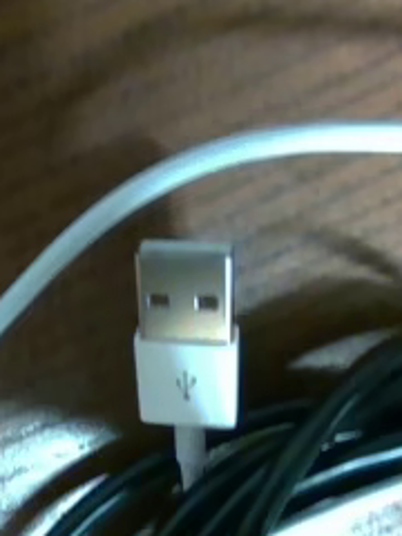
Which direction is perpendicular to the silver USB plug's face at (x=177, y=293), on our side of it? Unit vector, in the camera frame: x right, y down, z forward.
x=-0.09, y=0.29, z=-0.95

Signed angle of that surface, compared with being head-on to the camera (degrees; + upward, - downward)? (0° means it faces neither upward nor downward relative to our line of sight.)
-19

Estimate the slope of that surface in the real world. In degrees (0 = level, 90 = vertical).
20°

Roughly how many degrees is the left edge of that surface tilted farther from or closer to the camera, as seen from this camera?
7° farther from the camera

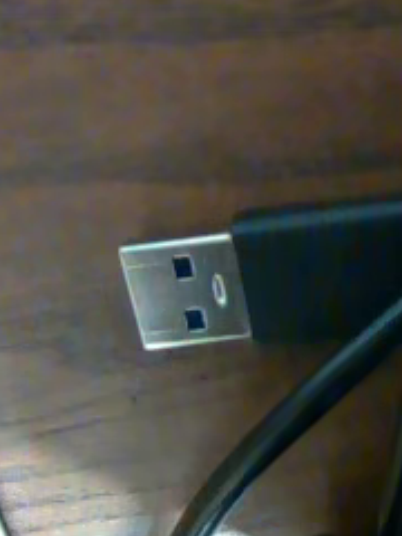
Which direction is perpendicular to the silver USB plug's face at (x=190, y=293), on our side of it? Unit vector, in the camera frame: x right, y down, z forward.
x=-0.21, y=0.34, z=-0.92

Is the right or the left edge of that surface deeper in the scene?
the left edge

